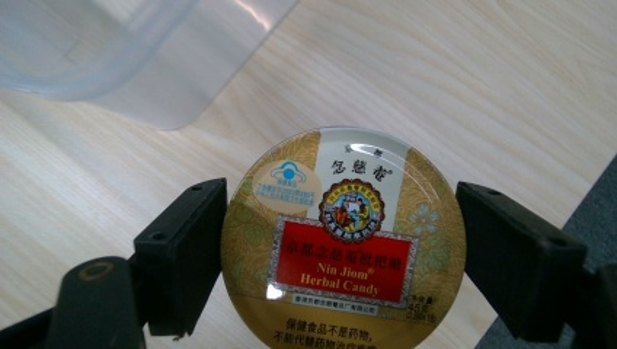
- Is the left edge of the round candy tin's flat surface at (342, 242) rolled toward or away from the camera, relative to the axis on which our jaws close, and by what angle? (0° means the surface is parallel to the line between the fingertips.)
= 2° away from the camera
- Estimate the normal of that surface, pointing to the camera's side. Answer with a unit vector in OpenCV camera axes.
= (-0.02, 0.02, -1.00)
